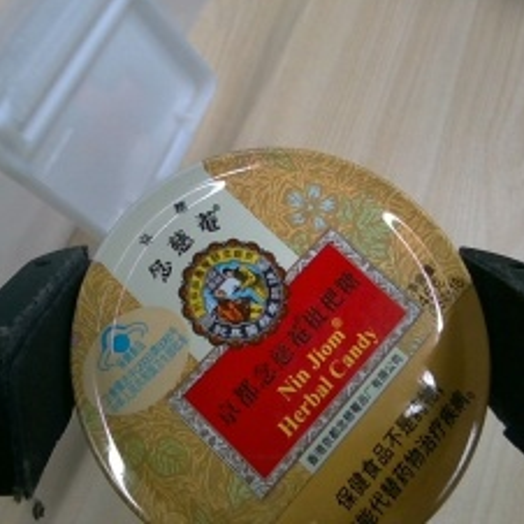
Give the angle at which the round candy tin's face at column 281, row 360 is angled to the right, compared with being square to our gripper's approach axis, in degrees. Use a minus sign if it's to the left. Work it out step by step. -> Normal (right, down, forward): x=0.08, y=-0.18, z=-0.98
Fingers: x=-0.06, y=-0.33, z=0.94
Result: 1
